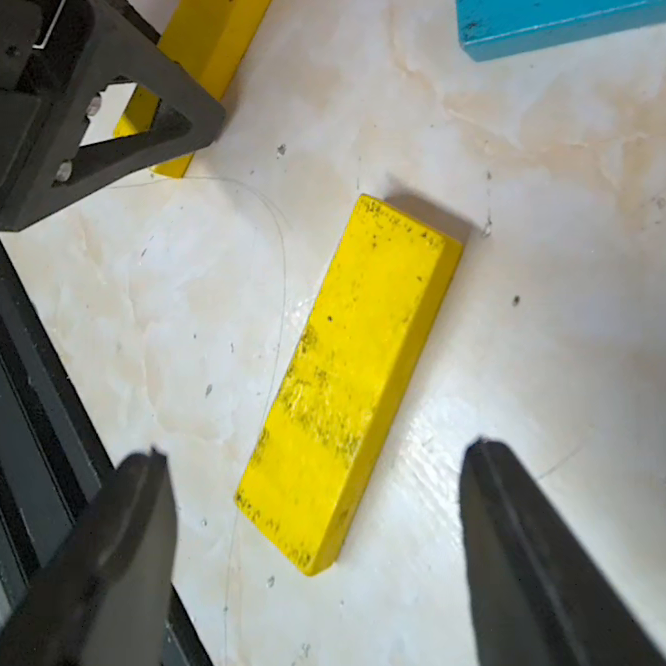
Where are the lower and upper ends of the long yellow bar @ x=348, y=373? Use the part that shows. x=279, y=560 and x=407, y=212
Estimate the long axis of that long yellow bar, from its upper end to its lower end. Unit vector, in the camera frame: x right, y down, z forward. x=-0.38, y=0.90, z=0.22
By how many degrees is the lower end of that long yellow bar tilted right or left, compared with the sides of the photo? 20° left
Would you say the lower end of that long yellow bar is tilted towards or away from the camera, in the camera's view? Away
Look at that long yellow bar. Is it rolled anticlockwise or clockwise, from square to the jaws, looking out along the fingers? Clockwise
